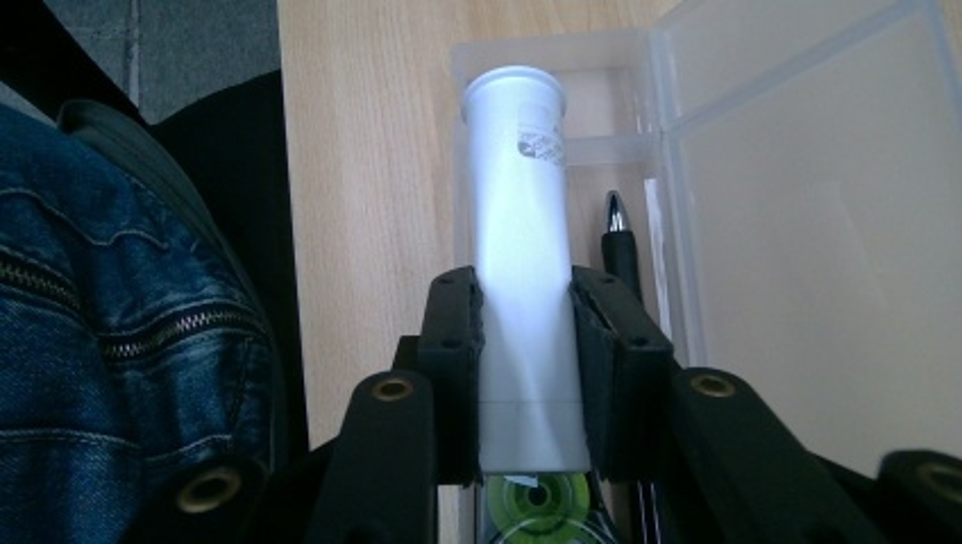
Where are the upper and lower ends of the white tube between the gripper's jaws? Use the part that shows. 519,65 and 530,475
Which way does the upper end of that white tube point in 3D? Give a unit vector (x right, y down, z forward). (0.01, -0.95, 0.32)
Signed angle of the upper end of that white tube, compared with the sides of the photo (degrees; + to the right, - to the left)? -1
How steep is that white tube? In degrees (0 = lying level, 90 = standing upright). 6 deg
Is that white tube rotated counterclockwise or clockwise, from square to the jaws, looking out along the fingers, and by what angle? 0 deg
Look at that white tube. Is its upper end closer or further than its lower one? further
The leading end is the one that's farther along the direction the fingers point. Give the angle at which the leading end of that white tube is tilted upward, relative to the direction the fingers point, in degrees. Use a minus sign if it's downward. 53
